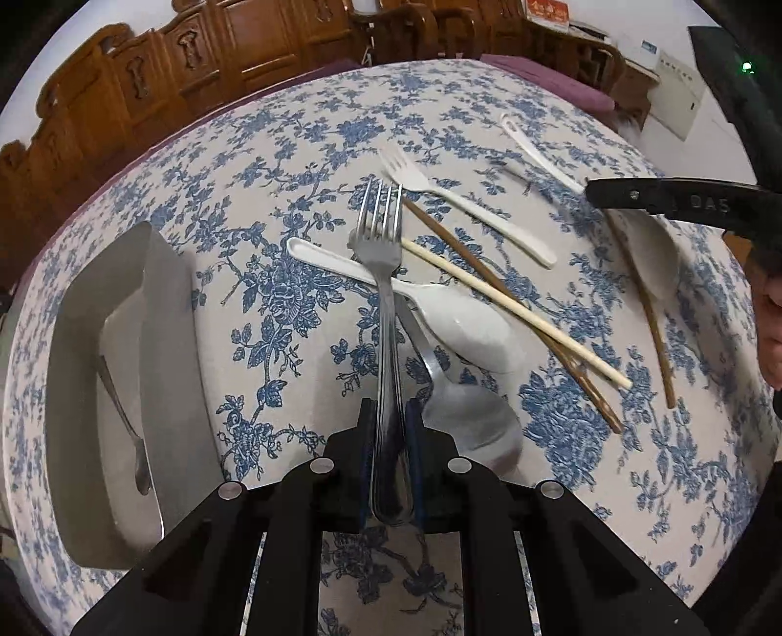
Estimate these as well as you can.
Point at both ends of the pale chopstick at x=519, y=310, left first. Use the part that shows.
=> x=400, y=241 and x=630, y=388
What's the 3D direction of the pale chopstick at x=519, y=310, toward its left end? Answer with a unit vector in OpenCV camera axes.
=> x=-0.79, y=-0.52, z=0.34
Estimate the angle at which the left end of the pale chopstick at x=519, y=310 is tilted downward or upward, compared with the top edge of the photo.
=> up by 33°
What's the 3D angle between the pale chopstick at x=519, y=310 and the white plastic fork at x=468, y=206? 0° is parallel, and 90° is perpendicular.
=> 9°
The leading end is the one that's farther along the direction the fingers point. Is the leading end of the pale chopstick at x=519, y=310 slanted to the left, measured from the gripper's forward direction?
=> yes
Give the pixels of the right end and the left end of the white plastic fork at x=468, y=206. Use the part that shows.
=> x=555, y=262 and x=374, y=160
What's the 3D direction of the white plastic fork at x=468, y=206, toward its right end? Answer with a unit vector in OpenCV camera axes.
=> x=0.68, y=0.60, z=-0.43
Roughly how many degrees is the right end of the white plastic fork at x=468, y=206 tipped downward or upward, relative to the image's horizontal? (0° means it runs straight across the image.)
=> down by 29°
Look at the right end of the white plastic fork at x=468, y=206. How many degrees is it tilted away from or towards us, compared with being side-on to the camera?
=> towards by 29°
